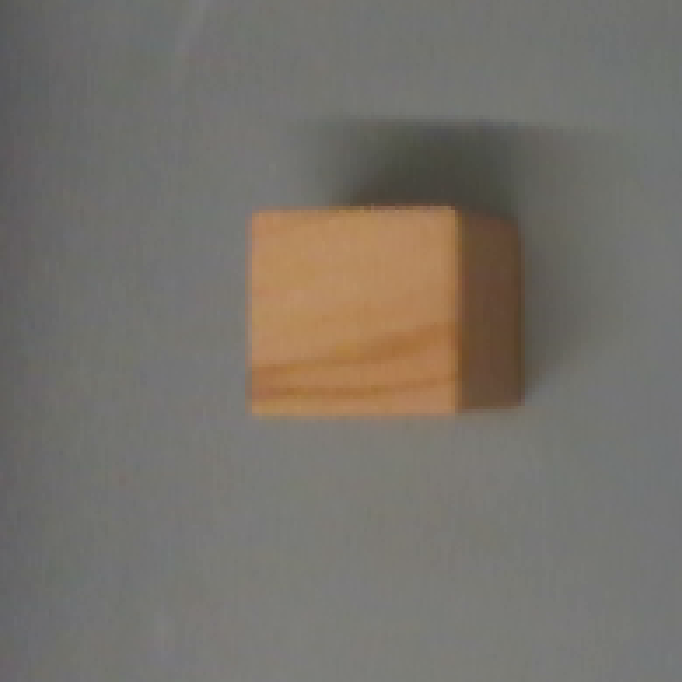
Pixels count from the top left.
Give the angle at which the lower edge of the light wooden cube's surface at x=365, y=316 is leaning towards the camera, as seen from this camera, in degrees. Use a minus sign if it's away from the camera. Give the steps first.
Normal (right, down, forward): (-0.36, -0.02, -0.93)
Result: 2
